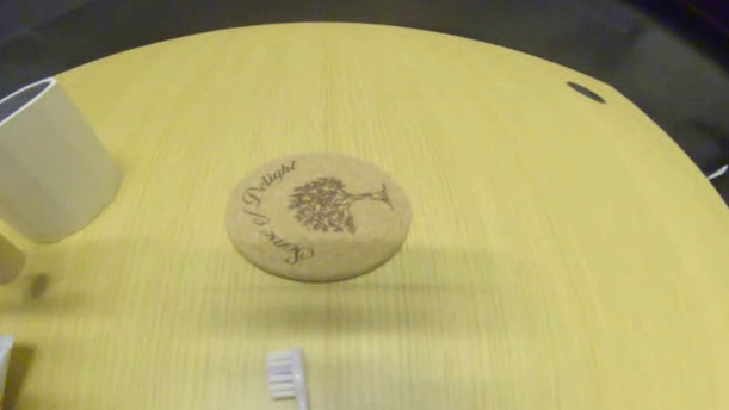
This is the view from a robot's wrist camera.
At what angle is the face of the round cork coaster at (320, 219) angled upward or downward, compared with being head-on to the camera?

up by 39°

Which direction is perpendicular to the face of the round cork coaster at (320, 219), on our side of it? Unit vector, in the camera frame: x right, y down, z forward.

[0.17, -0.65, -0.74]

